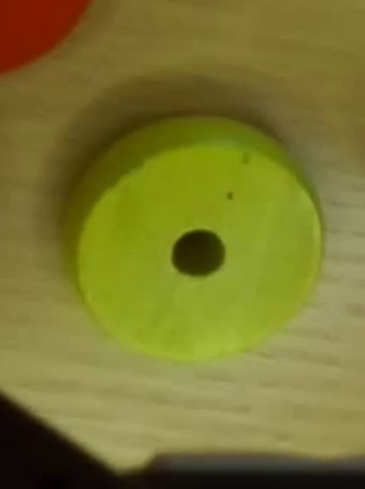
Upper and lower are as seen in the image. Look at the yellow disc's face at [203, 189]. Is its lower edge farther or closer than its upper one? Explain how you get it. Normal (right, down, forward): x=0.17, y=0.49, z=-0.85
Result: Farther
